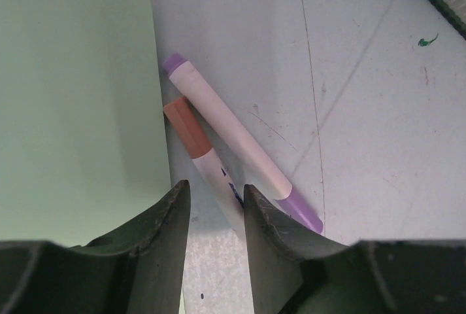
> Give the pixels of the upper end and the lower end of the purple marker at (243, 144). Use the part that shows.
(169, 57) and (319, 233)
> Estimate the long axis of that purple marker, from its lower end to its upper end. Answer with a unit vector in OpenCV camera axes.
[-0.64, -0.73, -0.26]
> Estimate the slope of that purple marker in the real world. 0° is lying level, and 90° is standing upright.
2°
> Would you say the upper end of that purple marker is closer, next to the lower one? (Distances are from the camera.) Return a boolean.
True
